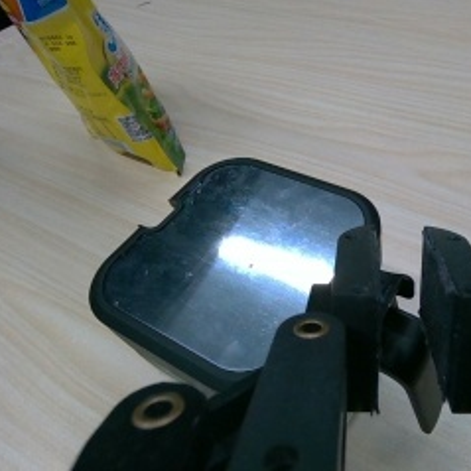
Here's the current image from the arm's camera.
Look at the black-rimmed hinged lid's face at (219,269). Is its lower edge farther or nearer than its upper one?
Nearer.
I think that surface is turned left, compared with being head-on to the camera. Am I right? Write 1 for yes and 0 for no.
1
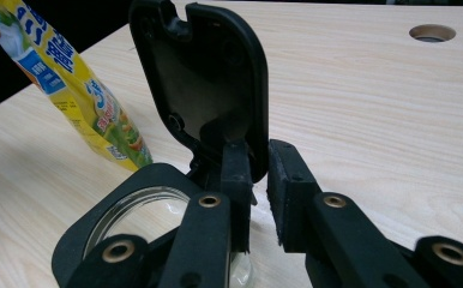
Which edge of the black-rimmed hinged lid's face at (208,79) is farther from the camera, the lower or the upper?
The lower edge.
